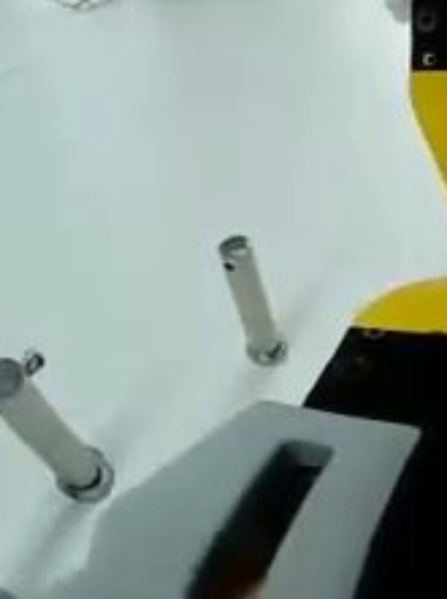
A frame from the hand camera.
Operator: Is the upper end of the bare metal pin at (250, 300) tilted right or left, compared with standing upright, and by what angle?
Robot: 1° left
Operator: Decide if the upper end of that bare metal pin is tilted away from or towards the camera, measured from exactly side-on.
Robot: towards
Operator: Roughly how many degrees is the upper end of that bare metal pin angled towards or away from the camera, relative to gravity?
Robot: 0°
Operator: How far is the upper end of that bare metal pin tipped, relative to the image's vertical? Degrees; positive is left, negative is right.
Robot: 18
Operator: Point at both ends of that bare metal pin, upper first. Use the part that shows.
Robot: (231, 235) and (272, 365)
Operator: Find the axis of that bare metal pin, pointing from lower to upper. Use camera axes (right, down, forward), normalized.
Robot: (-0.21, -0.68, -0.70)
